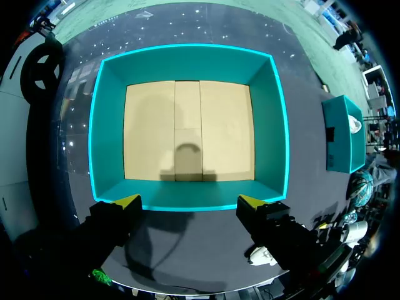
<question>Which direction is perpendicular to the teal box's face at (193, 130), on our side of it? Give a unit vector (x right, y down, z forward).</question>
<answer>[0.07, 0.02, -1.00]</answer>
